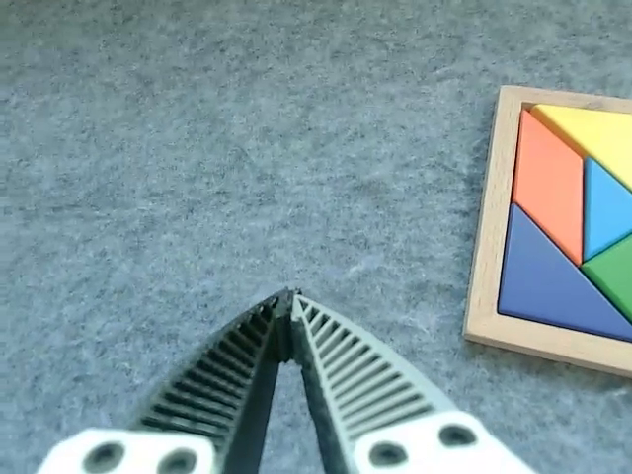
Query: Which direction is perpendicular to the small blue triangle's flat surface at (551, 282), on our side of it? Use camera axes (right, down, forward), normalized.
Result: x=-0.13, y=-0.45, z=-0.88
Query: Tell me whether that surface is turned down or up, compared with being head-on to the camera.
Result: up
